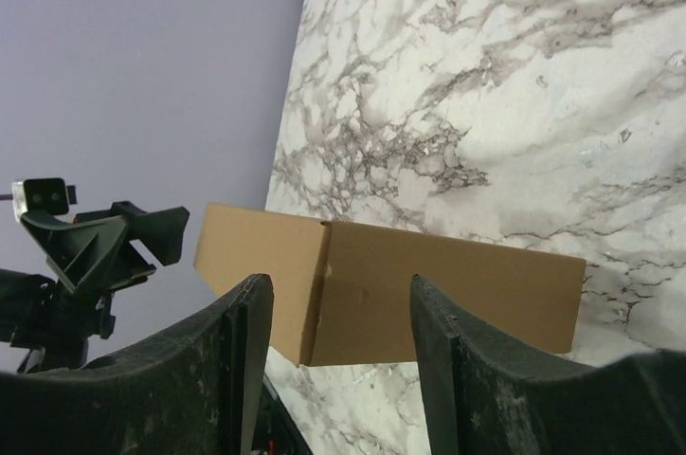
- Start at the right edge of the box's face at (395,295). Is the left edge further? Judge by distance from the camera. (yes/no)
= no
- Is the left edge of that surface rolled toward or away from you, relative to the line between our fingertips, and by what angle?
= 30 degrees toward me
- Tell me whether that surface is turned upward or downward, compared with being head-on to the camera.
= downward
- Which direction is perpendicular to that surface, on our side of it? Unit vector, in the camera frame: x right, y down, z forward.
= (0.47, 0.07, -0.88)
